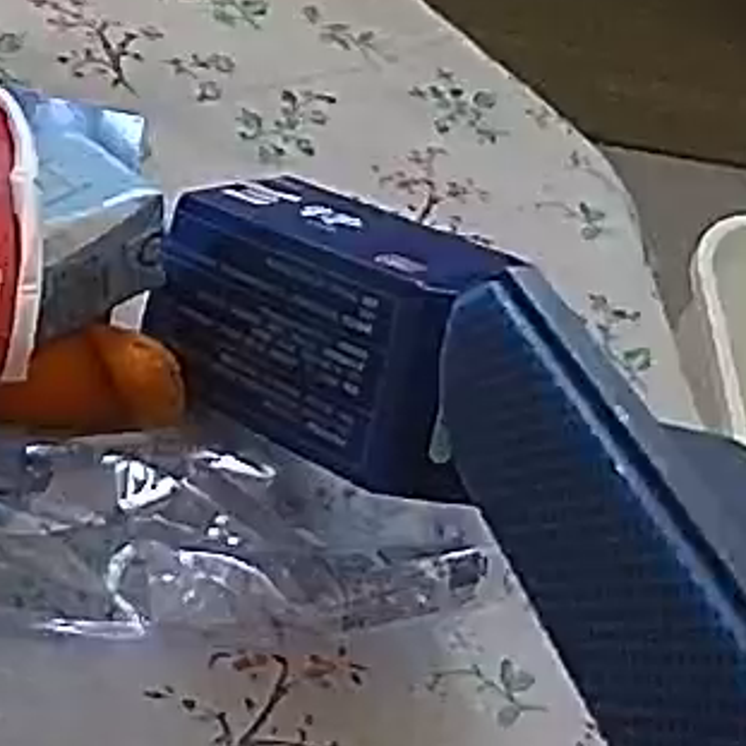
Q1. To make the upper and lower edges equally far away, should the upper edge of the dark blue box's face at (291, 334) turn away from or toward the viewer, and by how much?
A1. turn it away from the viewer by 2 deg

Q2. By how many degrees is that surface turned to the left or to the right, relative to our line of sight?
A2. to the left by 48 deg

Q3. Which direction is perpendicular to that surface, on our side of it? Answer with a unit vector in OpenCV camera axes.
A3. [-0.71, 0.04, -0.70]

